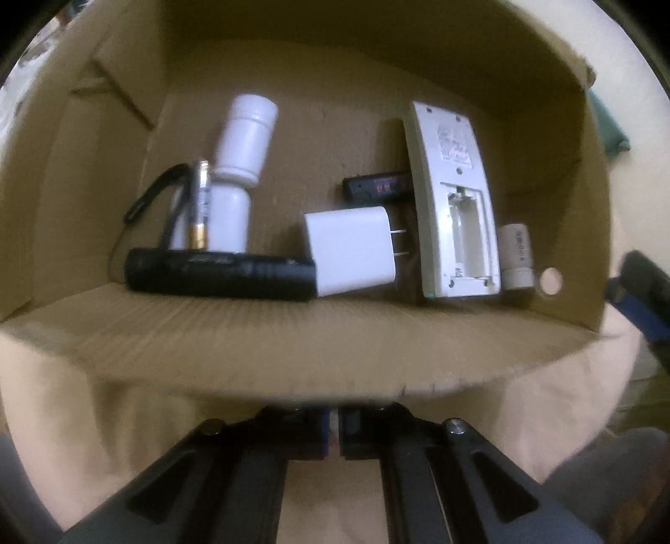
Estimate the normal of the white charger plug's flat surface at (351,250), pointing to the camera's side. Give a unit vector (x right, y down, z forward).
(0.18, -0.03, -0.98)

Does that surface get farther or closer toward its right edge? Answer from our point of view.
Farther

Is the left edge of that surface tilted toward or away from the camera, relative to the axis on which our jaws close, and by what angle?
9° toward

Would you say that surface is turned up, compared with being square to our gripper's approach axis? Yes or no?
Yes

